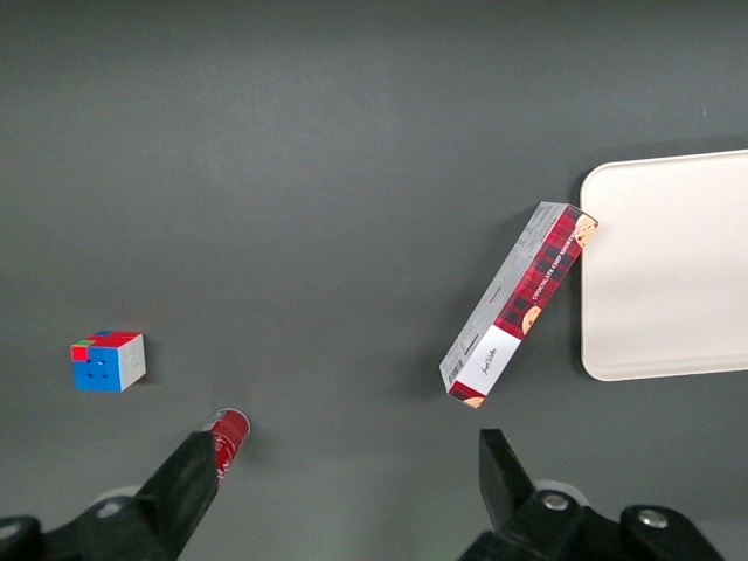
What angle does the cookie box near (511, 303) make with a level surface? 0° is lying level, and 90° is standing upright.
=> 1 deg
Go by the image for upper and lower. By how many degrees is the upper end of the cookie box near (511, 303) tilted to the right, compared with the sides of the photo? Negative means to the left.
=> 32
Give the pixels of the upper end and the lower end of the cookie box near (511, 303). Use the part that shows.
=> (572, 205) and (452, 396)
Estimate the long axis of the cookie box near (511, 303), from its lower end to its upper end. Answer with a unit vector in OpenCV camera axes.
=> (0.48, -0.86, -0.19)
